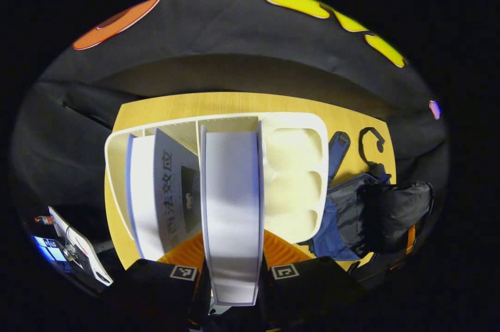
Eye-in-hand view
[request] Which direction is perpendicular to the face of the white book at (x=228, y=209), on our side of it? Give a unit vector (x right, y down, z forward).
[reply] x=0.08, y=-0.14, z=-0.99
